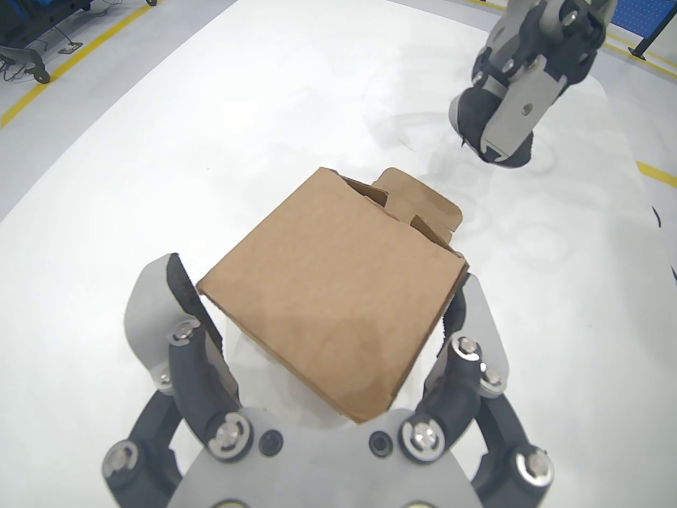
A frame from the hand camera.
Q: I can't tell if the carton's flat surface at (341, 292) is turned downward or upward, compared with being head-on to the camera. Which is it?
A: up
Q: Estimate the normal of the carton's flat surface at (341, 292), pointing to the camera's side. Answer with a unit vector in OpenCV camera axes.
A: x=0.14, y=-0.45, z=-0.88
